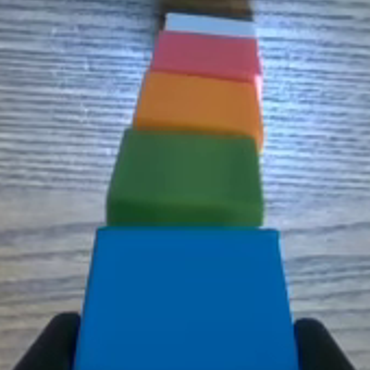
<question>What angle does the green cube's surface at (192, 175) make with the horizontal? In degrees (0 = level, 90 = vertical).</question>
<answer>82 degrees</answer>
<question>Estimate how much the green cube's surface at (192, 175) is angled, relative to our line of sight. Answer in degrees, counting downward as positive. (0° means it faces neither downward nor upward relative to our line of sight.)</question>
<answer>-55</answer>
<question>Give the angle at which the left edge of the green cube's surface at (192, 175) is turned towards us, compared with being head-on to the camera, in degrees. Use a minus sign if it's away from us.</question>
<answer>4</answer>
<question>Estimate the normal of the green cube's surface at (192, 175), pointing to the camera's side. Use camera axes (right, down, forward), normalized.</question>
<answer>x=0.04, y=-0.81, z=-0.59</answer>
